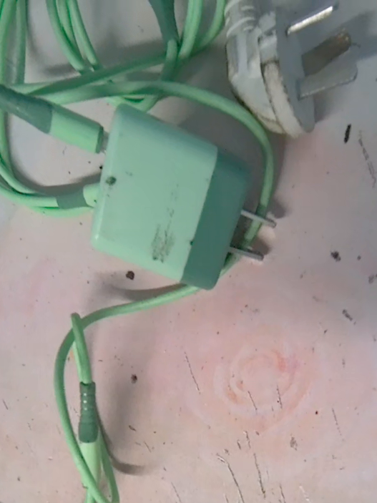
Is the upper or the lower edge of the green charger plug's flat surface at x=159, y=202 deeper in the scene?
the lower edge
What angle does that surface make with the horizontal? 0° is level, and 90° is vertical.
37°
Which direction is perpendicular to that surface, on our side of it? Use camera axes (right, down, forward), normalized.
(0.03, 0.23, -0.97)
